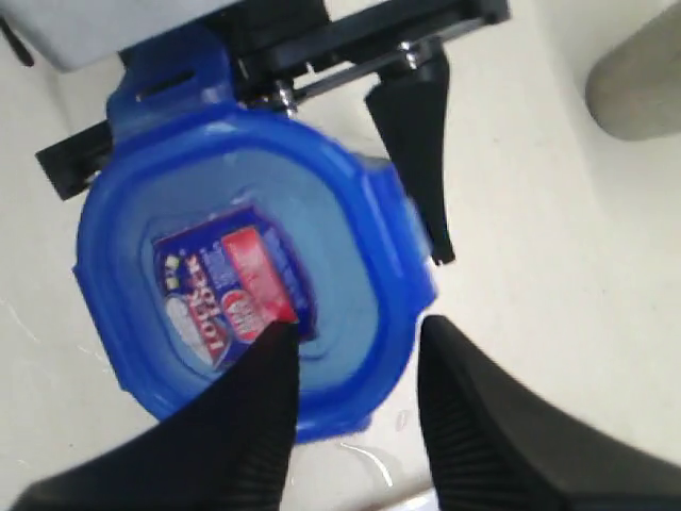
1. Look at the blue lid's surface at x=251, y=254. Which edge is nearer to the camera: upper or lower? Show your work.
Normal (right, down, forward): x=-0.16, y=0.26, z=-0.95
Result: Upper.
